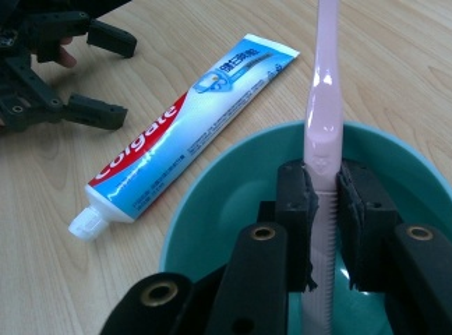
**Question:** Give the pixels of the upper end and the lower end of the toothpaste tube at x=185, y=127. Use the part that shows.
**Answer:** x=280, y=31 and x=78, y=237

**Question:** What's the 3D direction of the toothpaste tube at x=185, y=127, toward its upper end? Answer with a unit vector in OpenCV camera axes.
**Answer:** x=0.60, y=-0.74, z=0.30

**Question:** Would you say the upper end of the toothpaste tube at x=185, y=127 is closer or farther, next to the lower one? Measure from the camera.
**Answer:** farther

